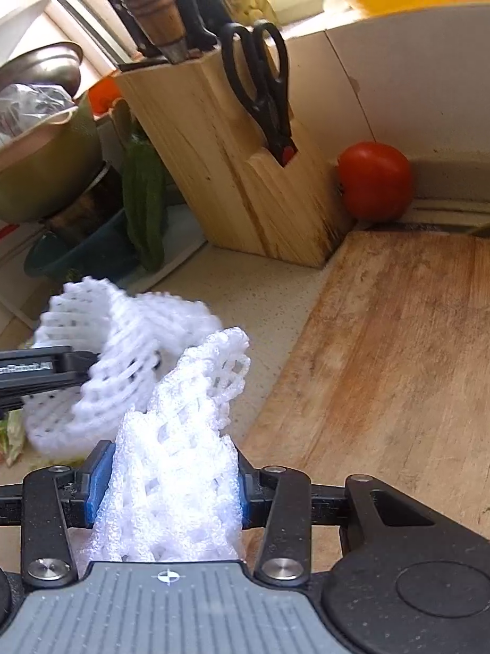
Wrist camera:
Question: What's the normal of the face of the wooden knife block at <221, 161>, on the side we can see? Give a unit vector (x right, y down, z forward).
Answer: [-0.61, 0.71, -0.34]

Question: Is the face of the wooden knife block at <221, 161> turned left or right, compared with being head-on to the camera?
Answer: left

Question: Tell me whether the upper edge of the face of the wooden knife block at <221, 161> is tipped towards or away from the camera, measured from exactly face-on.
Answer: towards

